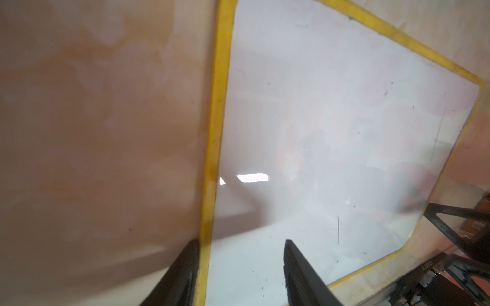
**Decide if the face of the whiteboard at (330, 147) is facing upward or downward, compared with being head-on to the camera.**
Down

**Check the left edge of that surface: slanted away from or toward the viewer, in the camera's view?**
Toward

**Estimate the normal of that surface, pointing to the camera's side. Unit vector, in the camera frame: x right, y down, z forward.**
[0.40, 0.36, -0.84]

